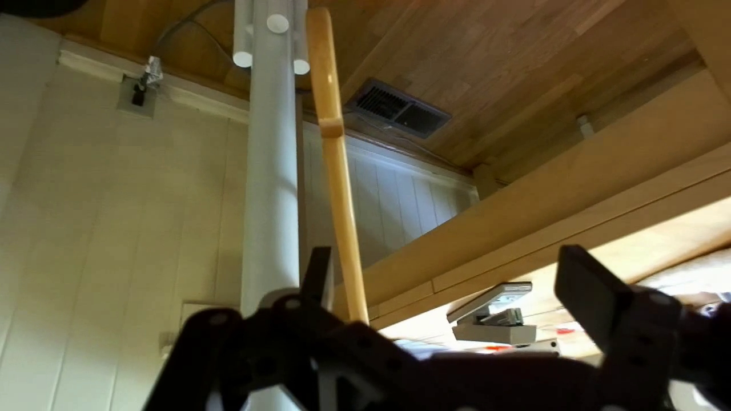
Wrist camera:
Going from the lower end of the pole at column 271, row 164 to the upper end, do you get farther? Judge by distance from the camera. Yep
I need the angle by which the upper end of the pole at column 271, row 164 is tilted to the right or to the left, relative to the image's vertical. Right by 1 deg
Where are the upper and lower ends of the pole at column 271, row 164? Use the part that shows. column 273, row 1 and column 270, row 314
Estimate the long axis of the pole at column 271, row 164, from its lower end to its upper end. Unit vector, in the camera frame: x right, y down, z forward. (-0.10, -0.88, 0.47)
